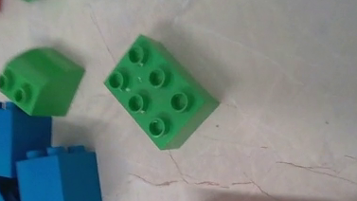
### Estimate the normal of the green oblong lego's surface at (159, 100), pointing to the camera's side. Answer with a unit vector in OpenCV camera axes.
x=-0.43, y=-0.06, z=-0.90

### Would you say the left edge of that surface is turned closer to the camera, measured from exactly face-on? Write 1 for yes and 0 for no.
0

